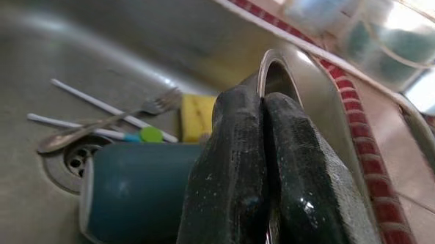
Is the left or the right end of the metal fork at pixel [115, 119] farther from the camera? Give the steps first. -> Ends: left [35, 147]; right [182, 96]
Axis, right to left (right, down, forward): x=-0.64, y=0.32, z=-0.69
Result: right
